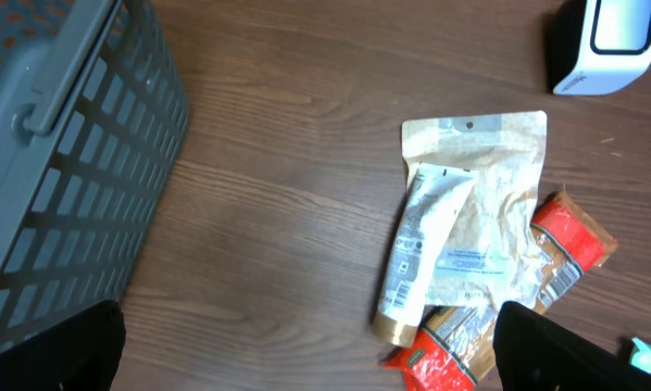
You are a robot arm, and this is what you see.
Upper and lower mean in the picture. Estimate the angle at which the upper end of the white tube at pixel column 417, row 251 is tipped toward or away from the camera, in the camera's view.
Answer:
Away by 6°
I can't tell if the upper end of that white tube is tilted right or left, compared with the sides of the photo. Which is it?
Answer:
Right
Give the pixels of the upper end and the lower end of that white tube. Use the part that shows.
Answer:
column 448, row 164 and column 386, row 340
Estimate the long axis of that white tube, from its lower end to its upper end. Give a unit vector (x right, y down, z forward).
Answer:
x=0.37, y=-0.92, z=0.15
